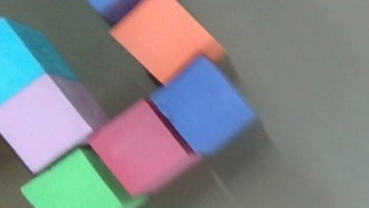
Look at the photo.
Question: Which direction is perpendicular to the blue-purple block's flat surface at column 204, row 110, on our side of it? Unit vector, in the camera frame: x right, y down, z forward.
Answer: (-0.31, -0.11, -0.94)

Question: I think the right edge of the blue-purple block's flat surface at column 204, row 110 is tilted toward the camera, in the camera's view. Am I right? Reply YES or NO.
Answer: YES

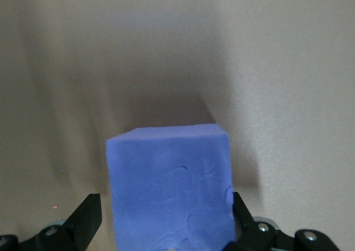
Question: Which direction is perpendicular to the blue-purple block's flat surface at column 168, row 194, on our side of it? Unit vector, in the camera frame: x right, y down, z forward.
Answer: (-0.05, 0.06, -1.00)

